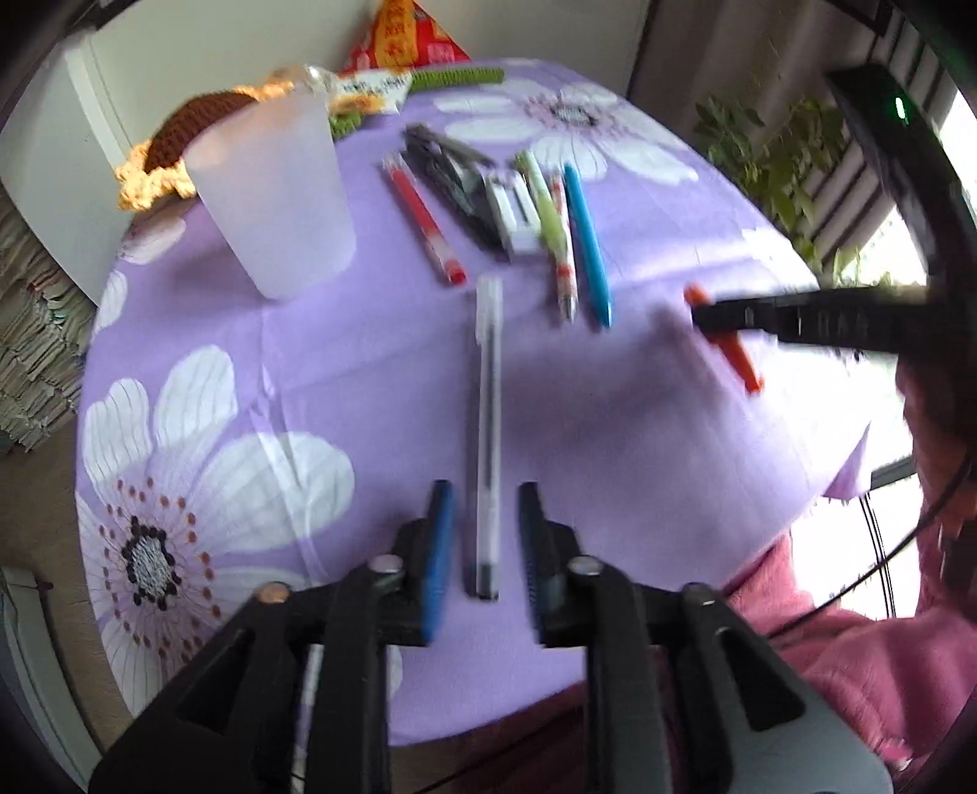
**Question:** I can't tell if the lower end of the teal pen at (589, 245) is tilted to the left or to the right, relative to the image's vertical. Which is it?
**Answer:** Right

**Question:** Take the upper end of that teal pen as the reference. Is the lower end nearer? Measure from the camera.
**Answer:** Yes

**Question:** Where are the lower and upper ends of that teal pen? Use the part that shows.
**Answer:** (607, 328) and (566, 163)

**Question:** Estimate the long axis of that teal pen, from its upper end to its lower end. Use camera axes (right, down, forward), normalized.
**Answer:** x=0.01, y=0.92, z=-0.39

